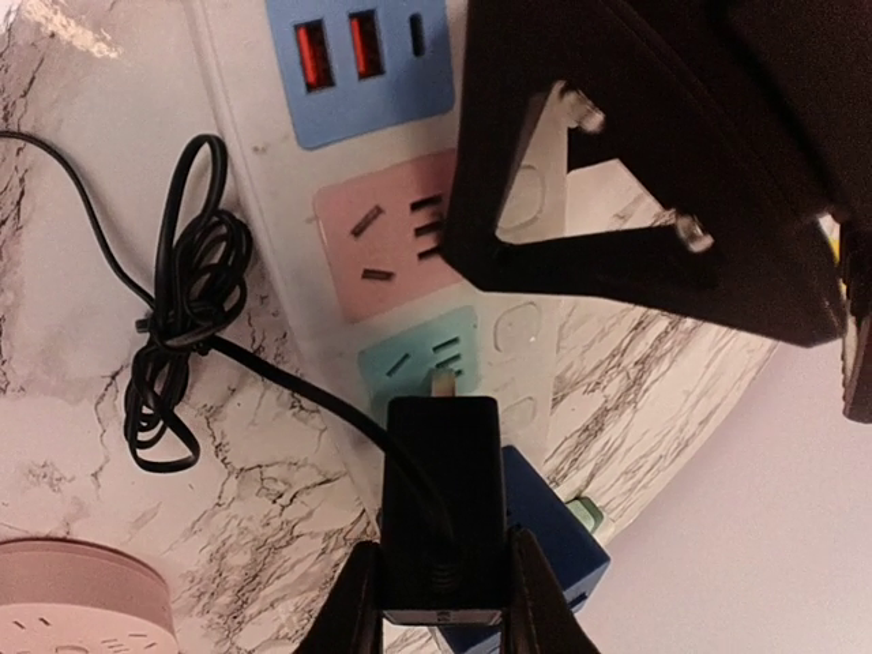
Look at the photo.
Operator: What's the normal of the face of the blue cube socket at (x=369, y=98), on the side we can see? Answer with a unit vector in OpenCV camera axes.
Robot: x=0.45, y=0.55, z=-0.70
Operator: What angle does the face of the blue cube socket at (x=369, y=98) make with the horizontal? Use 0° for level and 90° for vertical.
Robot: 2°
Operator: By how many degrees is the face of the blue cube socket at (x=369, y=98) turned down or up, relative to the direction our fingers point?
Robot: down by 12°
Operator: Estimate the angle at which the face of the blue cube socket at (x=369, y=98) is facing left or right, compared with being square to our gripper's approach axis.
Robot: right by 26°
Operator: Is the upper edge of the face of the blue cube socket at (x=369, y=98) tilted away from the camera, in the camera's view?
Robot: no
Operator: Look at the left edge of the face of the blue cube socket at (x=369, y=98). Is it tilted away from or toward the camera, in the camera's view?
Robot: toward the camera
